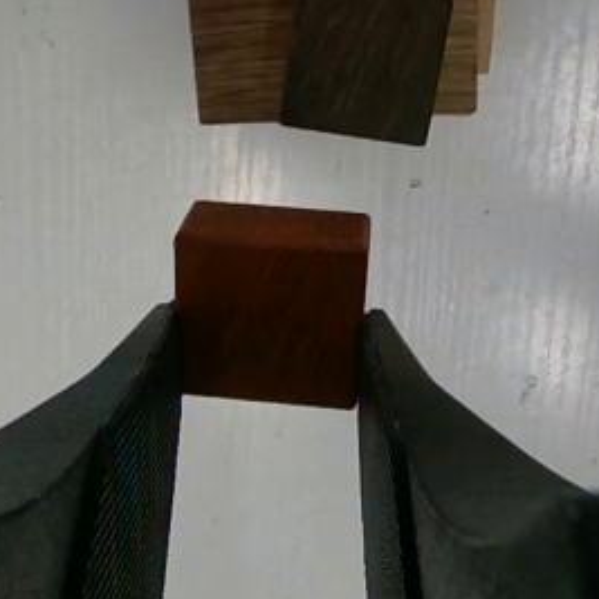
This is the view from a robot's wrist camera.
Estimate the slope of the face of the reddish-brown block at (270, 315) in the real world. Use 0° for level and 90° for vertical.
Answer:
1 degree
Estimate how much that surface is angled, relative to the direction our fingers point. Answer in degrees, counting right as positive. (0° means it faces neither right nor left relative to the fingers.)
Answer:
-3
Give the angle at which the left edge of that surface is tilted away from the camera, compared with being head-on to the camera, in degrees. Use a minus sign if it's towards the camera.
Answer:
6
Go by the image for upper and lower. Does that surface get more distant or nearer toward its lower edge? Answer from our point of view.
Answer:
More distant
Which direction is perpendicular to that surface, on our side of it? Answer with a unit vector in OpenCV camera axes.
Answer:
(-0.06, 0.43, -0.90)
